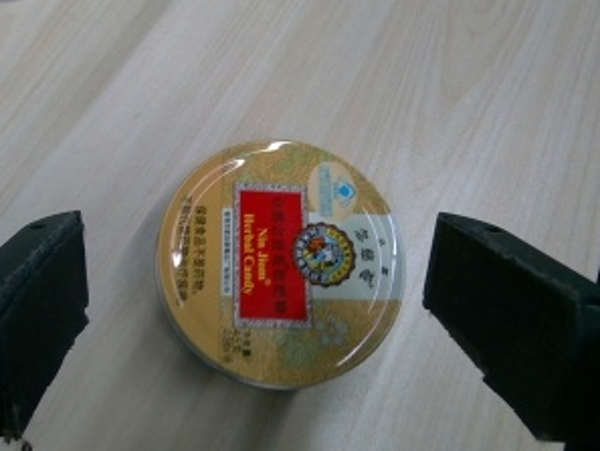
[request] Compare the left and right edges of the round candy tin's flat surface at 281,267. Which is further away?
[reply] right
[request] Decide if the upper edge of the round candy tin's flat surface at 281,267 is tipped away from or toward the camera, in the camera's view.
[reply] away
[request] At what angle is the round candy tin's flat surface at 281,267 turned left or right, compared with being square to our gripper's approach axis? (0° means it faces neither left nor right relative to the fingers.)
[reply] right by 5°
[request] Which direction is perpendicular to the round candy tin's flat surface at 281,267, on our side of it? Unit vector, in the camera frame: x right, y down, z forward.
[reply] x=0.24, y=-0.29, z=-0.93
